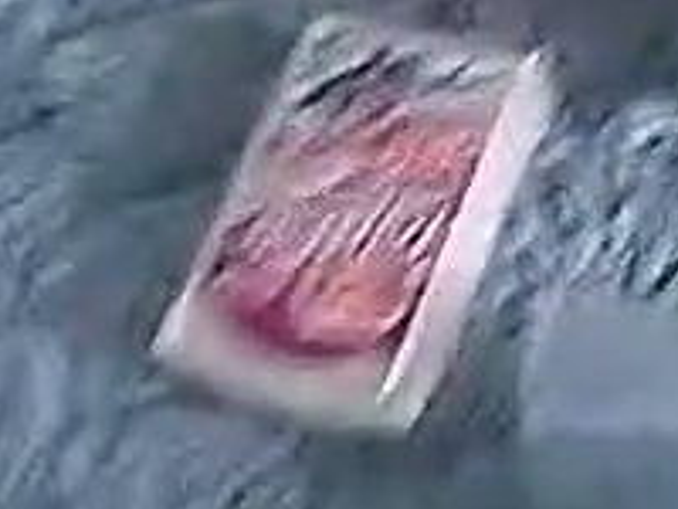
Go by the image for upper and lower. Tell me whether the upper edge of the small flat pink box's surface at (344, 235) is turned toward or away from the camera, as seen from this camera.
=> Away
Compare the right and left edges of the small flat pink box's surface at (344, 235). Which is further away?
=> Left
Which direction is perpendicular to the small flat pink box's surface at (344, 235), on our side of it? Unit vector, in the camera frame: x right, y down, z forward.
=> (-0.28, -0.43, -0.86)
